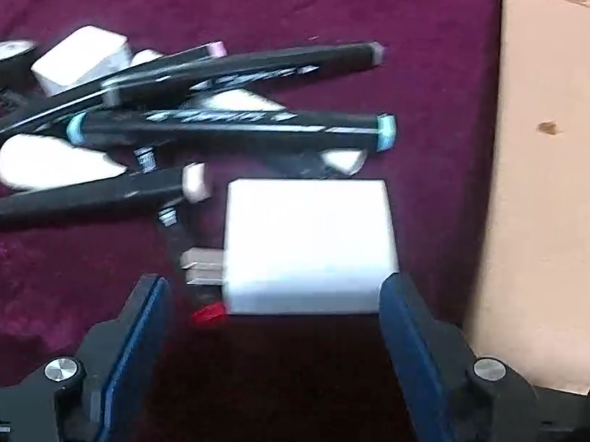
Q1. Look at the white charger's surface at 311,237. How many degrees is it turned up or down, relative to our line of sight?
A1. up by 26°

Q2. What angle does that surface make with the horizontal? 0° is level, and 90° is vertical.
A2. 3°

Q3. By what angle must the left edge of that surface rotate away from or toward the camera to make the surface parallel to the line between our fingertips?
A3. turn it toward the camera by 4°

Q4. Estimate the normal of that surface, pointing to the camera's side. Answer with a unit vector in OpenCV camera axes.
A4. [-0.02, -0.48, -0.88]

